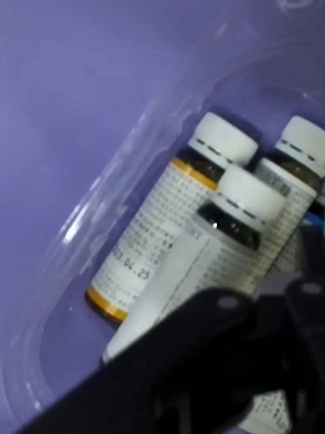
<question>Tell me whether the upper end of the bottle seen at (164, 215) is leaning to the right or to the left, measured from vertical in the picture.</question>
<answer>To the right.</answer>
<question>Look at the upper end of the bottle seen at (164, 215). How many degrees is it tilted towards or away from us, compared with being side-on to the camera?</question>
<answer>9° towards us.</answer>
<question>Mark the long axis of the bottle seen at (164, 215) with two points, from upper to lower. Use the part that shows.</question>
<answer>(227, 121) and (98, 313)</answer>
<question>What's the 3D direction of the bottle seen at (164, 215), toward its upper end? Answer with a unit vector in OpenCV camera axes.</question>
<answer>[0.55, -0.82, -0.15]</answer>
